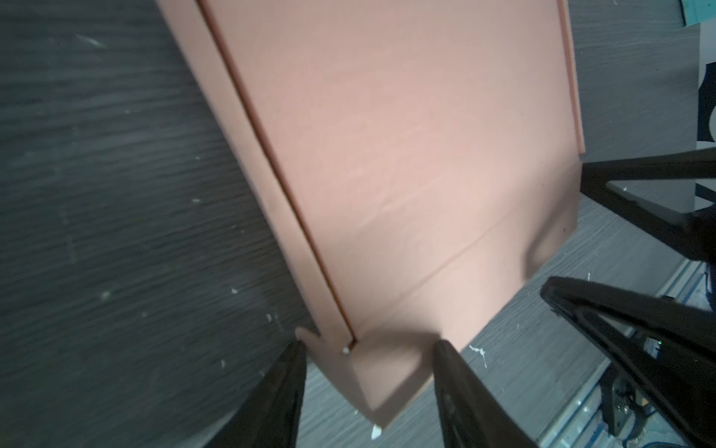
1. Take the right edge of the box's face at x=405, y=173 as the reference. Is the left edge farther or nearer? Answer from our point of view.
Nearer.
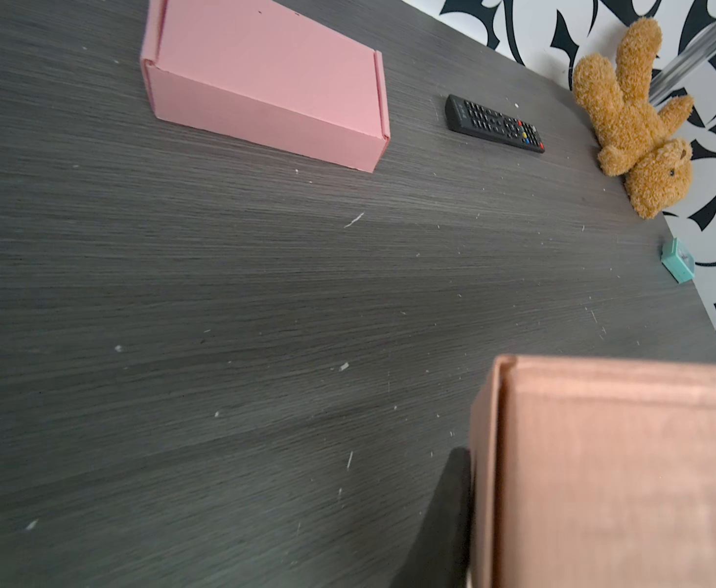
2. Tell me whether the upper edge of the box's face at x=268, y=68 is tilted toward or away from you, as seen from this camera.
Away.
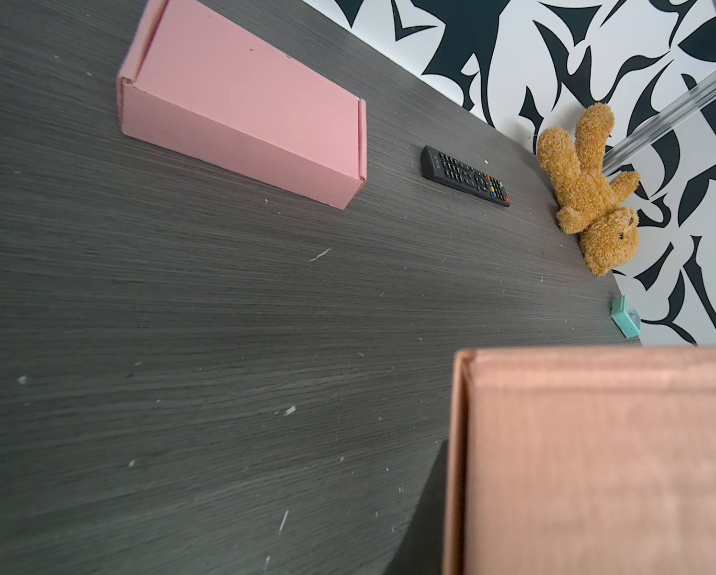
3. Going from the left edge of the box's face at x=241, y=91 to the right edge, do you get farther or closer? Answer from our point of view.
Farther.
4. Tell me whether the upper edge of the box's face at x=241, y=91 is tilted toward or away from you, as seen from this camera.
Away.
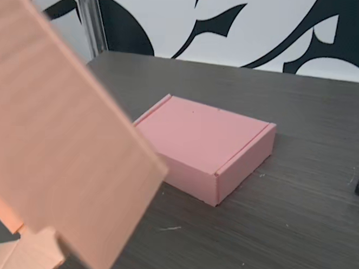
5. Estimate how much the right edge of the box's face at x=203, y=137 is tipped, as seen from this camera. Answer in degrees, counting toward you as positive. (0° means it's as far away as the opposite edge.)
8
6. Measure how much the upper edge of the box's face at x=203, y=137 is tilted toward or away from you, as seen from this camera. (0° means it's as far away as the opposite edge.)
55° away.
